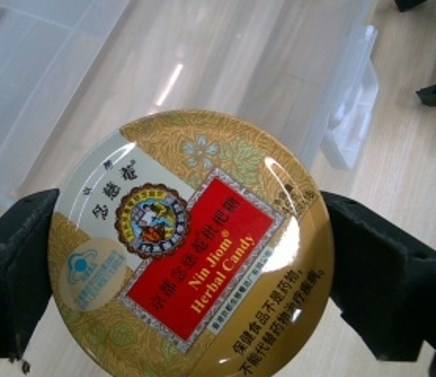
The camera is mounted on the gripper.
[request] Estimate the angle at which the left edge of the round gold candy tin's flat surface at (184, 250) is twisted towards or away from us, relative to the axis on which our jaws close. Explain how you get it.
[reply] Normal (right, down, forward): x=0.16, y=-0.07, z=-0.98
Line between the fingertips: x=0.98, y=0.00, z=0.19
Result: away by 1 degree
